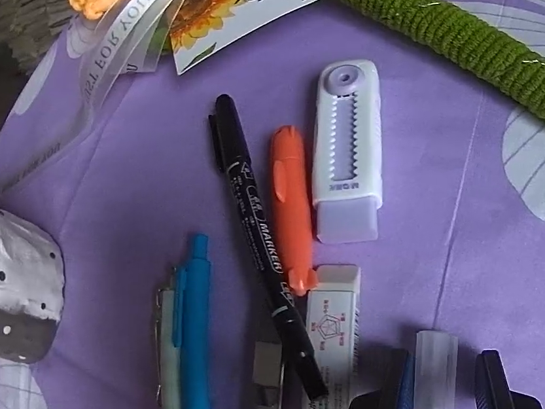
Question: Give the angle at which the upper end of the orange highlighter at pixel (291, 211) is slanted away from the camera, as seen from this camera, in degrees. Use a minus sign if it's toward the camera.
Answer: 26

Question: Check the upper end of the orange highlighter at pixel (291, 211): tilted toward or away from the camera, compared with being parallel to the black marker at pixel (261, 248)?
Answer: toward

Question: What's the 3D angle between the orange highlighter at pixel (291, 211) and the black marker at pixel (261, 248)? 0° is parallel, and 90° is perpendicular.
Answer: 17°

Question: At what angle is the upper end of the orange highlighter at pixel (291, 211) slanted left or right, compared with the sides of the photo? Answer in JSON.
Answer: {"direction": "left", "degrees": 5}

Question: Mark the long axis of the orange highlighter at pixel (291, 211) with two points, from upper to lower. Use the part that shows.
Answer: (286, 125) and (300, 296)

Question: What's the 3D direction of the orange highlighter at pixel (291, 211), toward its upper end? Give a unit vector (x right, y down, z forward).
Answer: [-0.06, -0.90, 0.44]

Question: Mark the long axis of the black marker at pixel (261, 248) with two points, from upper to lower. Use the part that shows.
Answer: (219, 95) and (321, 396)

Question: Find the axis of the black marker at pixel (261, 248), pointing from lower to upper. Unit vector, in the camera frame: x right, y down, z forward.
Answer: [-0.28, -0.76, 0.58]

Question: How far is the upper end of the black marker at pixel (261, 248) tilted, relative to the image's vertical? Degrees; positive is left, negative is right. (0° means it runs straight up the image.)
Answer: 19

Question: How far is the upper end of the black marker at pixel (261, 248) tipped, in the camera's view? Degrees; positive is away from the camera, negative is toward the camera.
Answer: 36

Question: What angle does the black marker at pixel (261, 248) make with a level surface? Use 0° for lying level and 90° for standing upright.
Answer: 4°

